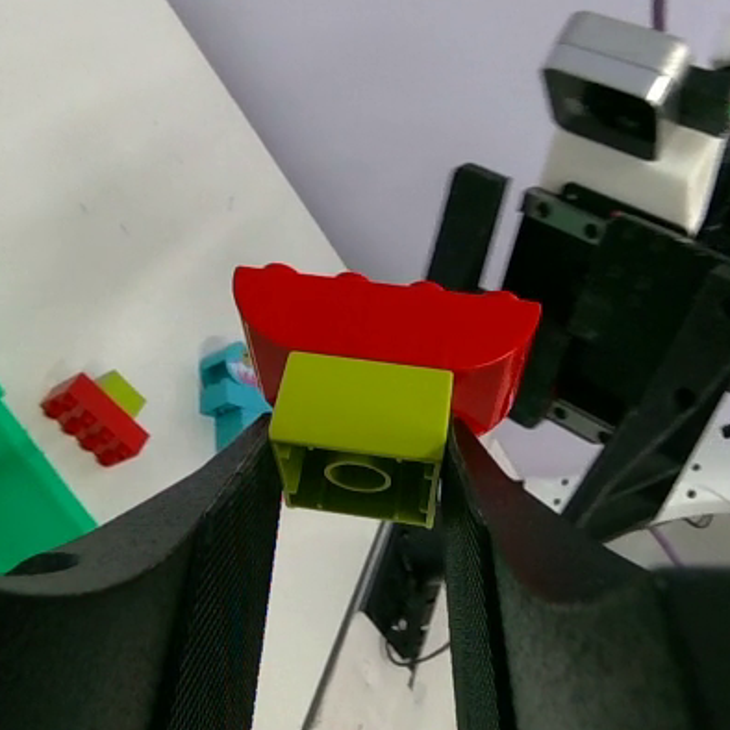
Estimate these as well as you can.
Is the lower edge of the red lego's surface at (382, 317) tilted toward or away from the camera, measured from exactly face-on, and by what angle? Toward the camera by 31 degrees
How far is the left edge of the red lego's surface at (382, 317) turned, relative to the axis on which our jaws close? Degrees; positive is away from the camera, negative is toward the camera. 0
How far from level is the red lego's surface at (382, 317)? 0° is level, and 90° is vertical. 54 degrees
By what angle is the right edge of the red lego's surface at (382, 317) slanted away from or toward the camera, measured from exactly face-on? 0 degrees
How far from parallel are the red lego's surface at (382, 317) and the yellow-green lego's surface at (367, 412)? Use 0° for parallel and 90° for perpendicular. 2 degrees
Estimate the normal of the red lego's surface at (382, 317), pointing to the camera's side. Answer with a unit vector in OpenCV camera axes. (-0.02, -0.46, -0.89)
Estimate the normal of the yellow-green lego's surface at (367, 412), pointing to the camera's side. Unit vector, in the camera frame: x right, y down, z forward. (-0.01, -0.49, -0.87)
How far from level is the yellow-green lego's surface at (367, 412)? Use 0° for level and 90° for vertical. 53 degrees
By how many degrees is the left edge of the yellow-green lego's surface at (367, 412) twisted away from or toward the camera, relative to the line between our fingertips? Toward the camera by 1 degree
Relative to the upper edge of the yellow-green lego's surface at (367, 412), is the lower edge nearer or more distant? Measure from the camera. Nearer
